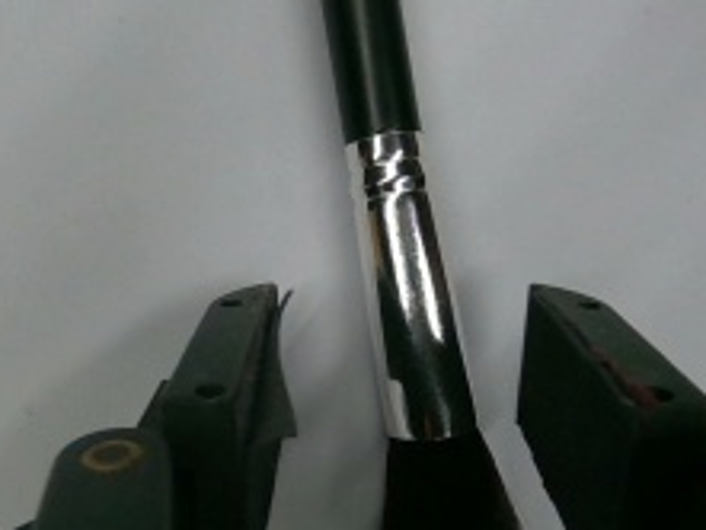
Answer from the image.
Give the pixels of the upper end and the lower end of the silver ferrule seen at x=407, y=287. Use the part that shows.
x=382, y=134 and x=431, y=440
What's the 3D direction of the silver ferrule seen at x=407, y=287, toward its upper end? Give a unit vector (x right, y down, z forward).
(-0.16, -0.99, 0.02)
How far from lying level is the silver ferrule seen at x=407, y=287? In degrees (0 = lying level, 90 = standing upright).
2 deg
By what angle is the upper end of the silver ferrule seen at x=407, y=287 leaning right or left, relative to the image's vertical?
left by 9 deg
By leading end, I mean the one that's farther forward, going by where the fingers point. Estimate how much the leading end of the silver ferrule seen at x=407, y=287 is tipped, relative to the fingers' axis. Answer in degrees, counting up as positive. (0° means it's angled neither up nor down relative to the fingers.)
74
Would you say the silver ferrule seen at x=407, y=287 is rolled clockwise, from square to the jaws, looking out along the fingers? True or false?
false
